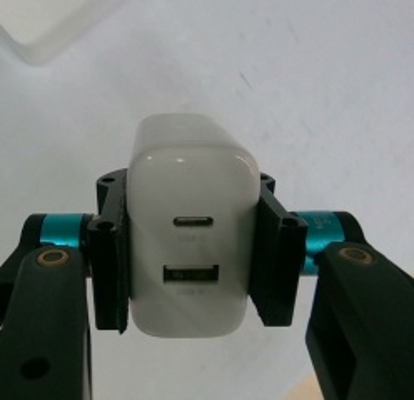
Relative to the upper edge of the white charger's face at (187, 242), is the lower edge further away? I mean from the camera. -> yes
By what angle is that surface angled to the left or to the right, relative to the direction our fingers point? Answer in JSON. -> {"direction": "right", "degrees": 2}
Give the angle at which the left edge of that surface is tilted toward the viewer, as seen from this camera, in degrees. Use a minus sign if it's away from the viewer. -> 9
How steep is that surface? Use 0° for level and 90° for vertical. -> 19 degrees
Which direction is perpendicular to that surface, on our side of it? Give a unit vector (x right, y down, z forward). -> (0.19, 0.29, -0.94)
